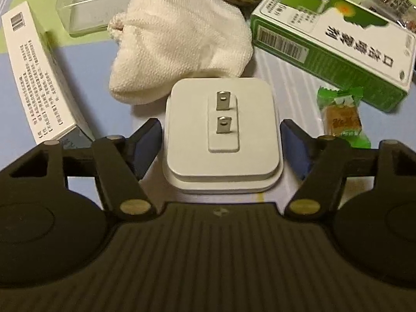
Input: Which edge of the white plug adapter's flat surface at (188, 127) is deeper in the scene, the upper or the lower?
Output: upper
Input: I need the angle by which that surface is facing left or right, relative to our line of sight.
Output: 8° left
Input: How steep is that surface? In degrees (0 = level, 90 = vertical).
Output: 2°
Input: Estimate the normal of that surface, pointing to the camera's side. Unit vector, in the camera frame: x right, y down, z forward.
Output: (-0.07, -0.25, -0.97)
